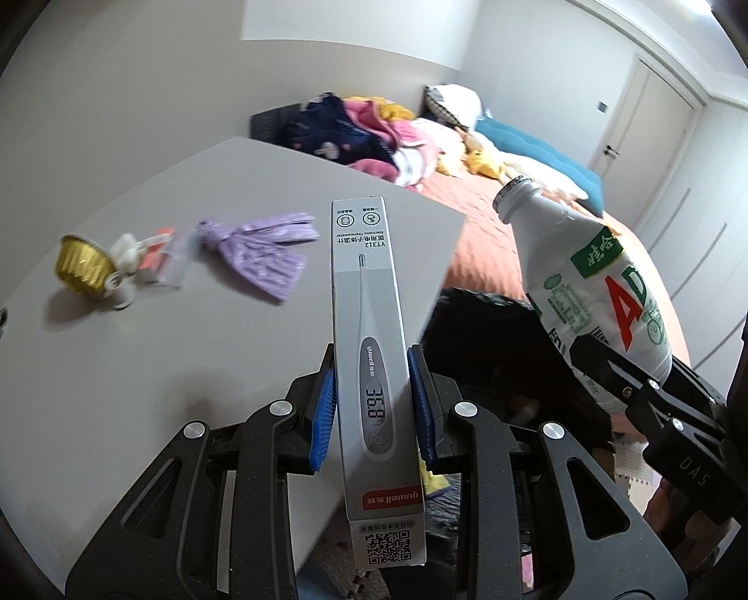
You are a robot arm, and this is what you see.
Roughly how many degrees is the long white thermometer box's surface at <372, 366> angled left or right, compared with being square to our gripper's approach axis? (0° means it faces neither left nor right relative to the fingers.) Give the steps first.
Normal (right, down, forward): [-0.01, -0.44, -0.90]
Fingers: [0.00, -0.29, 0.96]
Result: left by 1 degree
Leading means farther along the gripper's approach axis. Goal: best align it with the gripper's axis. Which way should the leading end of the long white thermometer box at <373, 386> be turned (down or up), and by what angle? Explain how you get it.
Ends: upper <356, 198>; lower <393, 568>
Axis, lower to upper (right, down, forward): [-0.10, -0.90, 0.43]
Fingers: [0.00, -0.29, 0.96]
Result: turn it down by 47 degrees
